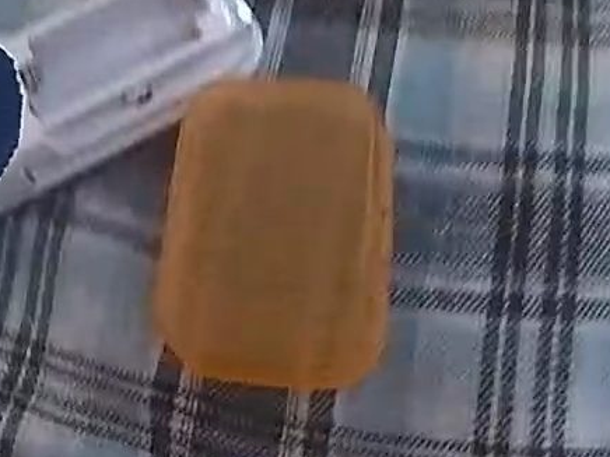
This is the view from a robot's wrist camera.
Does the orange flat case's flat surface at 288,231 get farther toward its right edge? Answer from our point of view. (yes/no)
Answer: No
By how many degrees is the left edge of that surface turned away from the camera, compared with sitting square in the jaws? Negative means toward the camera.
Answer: 7
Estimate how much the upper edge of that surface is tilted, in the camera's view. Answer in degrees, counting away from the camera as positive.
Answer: 15
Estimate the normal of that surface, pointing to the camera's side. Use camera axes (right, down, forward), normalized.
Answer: x=-0.19, y=-0.26, z=-0.95
